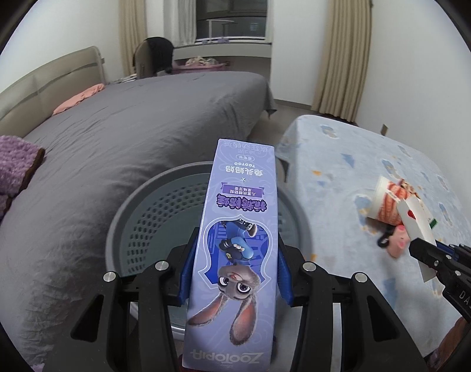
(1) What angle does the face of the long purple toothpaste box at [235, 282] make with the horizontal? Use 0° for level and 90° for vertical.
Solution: 9 degrees.
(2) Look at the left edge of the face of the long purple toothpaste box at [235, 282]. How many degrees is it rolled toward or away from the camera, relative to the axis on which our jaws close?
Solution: Toward by 3 degrees.
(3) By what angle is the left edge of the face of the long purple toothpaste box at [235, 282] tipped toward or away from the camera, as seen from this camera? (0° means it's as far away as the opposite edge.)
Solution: Toward by 4 degrees.
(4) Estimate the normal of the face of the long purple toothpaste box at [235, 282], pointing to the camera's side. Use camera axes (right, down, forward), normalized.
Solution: x=0.07, y=-0.60, z=-0.79
